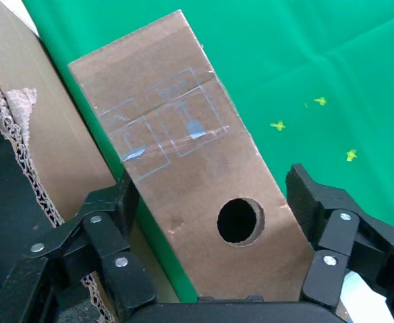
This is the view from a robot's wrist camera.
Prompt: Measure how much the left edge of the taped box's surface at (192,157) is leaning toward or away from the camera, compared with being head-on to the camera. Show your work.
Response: Normal (right, down, forward): (0.04, 0.02, -1.00)
Result: toward by 1 degree

